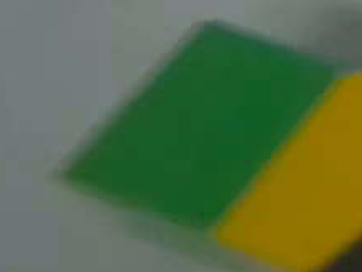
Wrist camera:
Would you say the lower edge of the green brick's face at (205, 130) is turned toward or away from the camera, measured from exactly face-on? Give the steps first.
Normal (right, down, forward): x=-0.43, y=-0.44, z=-0.79
Result: toward the camera
